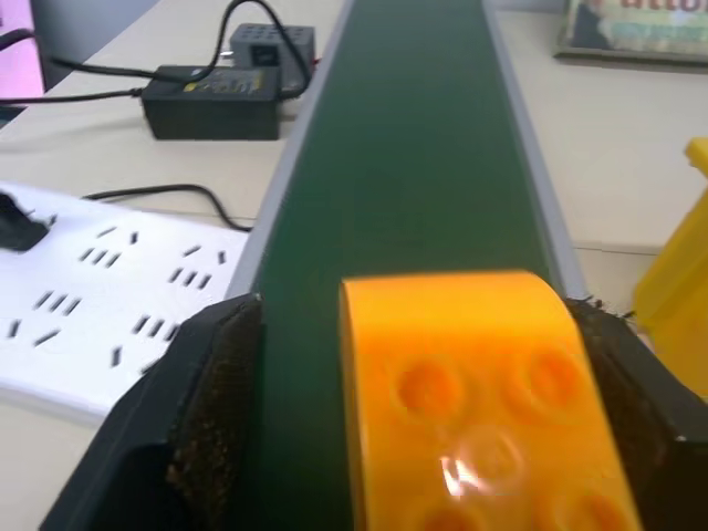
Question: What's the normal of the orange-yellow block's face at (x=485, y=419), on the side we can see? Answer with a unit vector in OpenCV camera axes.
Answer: [0.02, -0.55, -0.84]

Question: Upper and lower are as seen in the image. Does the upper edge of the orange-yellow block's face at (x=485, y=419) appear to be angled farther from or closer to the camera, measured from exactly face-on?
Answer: Farther.

